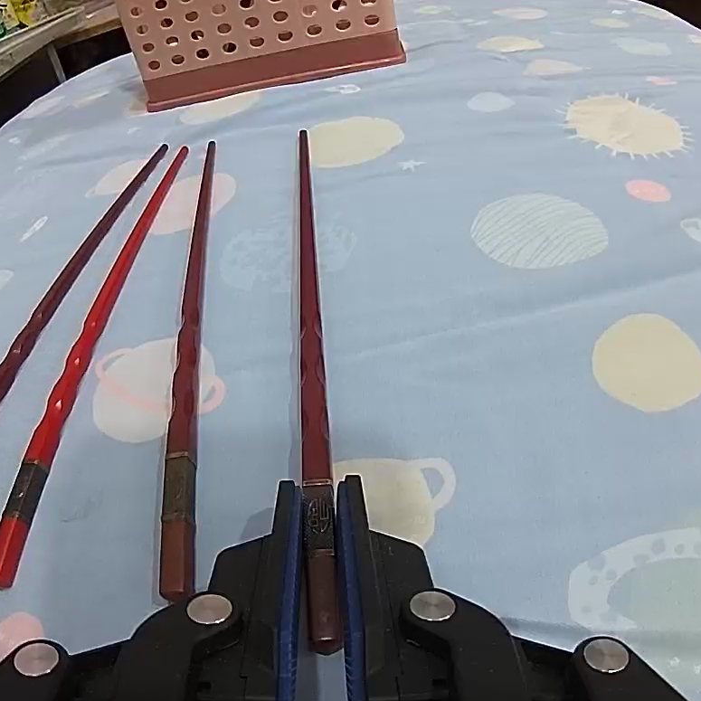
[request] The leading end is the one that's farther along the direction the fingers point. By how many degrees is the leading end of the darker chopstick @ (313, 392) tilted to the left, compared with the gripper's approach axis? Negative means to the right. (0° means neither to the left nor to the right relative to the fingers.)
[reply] 3
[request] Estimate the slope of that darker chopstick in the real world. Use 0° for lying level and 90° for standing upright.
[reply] 1°
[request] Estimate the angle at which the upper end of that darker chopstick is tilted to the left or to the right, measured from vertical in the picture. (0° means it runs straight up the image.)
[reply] left by 2°
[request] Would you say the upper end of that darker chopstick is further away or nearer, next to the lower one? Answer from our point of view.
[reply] further away
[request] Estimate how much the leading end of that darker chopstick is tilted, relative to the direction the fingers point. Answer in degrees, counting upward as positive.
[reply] 31
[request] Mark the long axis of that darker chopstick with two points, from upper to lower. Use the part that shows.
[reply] (302, 130) and (324, 653)
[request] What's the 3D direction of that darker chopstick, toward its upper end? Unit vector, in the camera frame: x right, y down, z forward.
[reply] (-0.08, -0.70, 0.71)
